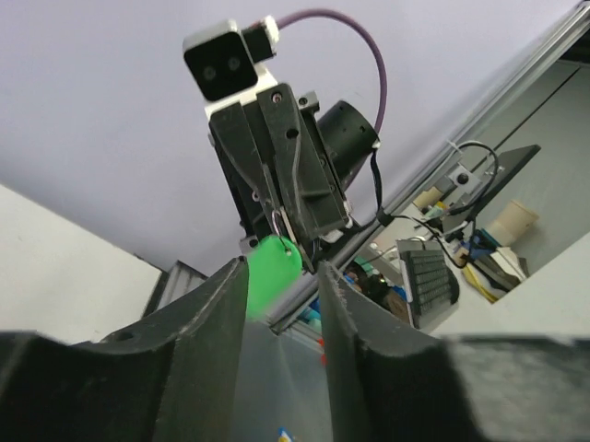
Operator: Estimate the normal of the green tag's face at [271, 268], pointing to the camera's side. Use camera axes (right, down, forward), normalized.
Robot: [-0.25, -0.19, -0.95]
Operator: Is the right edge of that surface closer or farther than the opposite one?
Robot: closer
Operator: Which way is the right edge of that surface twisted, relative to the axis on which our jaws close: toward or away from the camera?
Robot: toward
